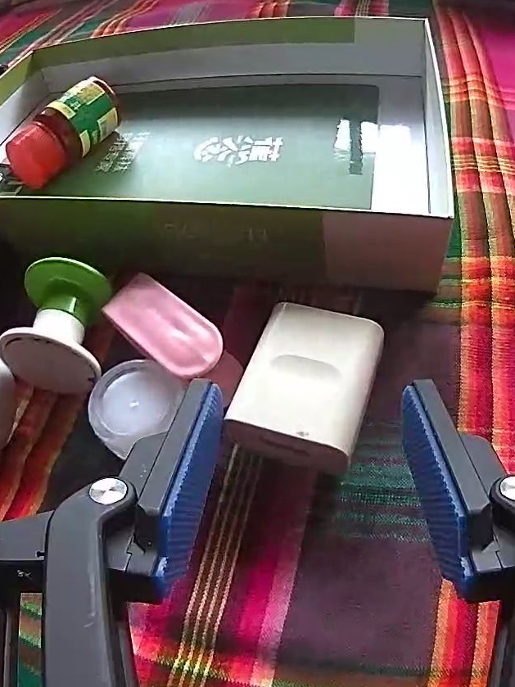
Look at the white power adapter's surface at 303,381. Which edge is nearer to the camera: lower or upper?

Lower

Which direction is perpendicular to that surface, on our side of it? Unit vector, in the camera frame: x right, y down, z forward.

(-0.11, -0.55, -0.83)

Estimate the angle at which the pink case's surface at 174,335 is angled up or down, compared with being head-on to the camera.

33° up

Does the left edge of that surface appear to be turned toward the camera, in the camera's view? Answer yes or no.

No

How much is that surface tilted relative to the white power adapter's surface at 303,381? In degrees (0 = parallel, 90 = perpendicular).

8°

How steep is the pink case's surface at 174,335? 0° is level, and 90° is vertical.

6°

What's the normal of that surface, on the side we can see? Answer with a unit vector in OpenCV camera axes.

(-0.23, -0.49, -0.84)

